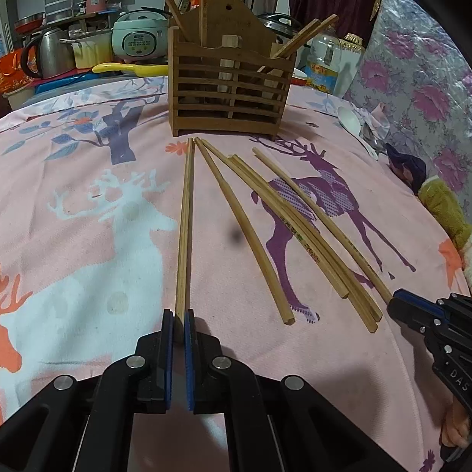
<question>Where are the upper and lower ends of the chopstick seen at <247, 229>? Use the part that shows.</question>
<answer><195, 138> and <290, 324></answer>
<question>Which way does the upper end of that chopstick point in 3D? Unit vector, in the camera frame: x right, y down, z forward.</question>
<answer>x=-0.36, y=-0.76, z=0.54</answer>
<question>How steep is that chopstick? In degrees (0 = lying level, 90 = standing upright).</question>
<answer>0 deg</answer>
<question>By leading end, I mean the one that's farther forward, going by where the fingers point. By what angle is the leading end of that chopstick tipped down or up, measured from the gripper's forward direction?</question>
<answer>41 deg up</answer>
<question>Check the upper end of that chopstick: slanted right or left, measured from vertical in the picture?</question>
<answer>left</answer>
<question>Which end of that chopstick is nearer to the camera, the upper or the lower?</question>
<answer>the lower end</answer>
